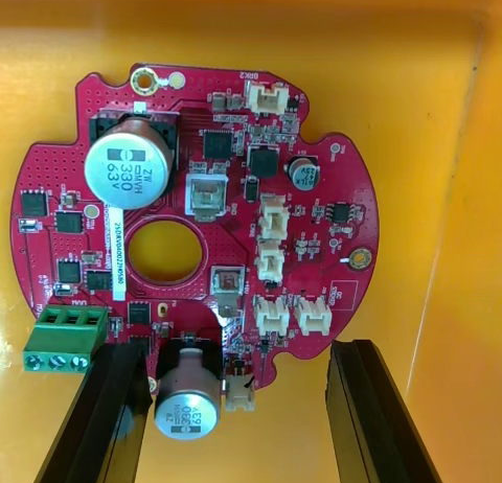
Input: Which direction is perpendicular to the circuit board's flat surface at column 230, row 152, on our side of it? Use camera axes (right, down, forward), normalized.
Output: [0.11, 0.50, -0.86]
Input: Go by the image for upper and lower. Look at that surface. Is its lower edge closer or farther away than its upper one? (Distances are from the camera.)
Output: farther away
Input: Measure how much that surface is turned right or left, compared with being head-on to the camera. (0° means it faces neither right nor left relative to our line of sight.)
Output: 4° right
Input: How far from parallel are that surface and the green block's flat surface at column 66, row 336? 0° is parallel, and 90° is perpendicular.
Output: 79°
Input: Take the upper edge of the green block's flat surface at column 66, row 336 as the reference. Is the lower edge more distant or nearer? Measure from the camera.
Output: nearer
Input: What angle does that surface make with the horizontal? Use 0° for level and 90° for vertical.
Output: 77°
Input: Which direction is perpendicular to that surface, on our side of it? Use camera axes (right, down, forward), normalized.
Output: [0.20, -0.75, -0.63]
